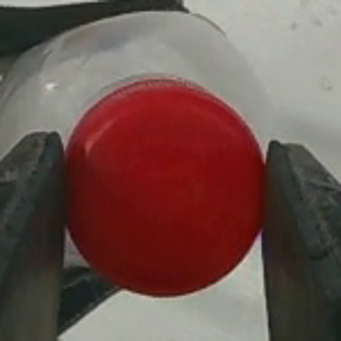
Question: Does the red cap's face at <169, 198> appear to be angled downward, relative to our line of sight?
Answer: yes

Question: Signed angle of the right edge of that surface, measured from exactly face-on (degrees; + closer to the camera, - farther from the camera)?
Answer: -6

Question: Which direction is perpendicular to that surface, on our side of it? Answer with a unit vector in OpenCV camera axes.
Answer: x=0.11, y=0.23, z=-0.97

